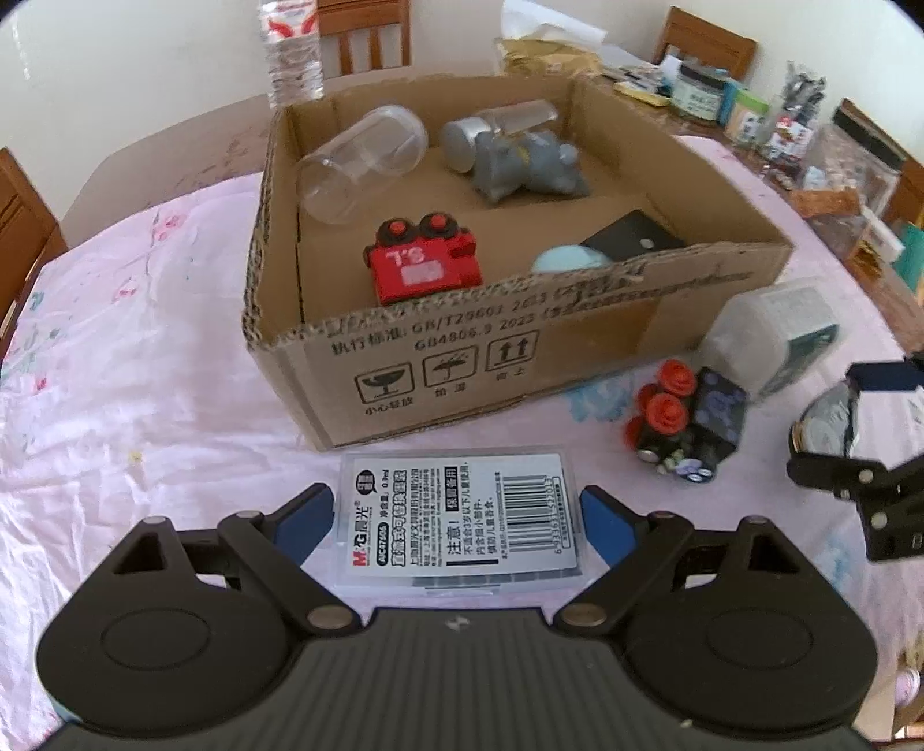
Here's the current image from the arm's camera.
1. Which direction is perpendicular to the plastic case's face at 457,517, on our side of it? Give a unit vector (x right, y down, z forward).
x=-0.04, y=-0.53, z=-0.85
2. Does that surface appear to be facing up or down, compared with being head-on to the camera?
up
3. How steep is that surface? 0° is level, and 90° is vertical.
5°
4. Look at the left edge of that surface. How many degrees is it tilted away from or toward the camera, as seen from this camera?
away by 3°
